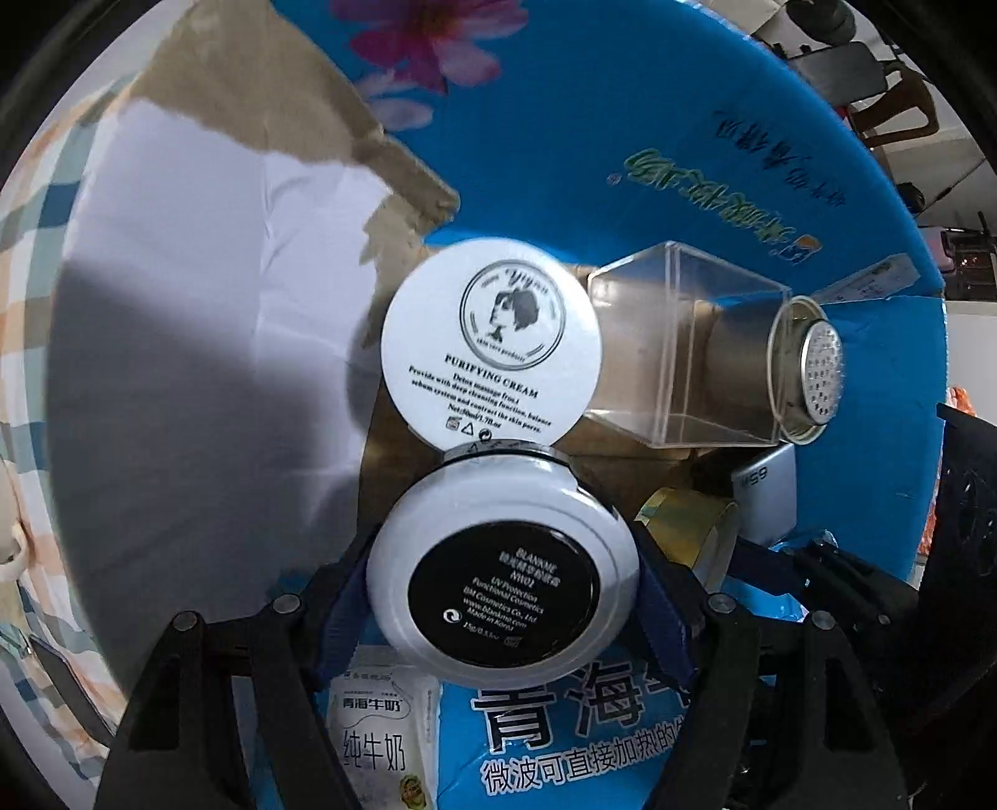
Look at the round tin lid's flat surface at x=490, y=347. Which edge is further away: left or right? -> The right edge
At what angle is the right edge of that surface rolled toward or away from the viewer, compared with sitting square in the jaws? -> Away from the viewer by 13°
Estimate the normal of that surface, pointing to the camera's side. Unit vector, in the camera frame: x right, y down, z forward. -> x=0.24, y=0.15, z=-0.96
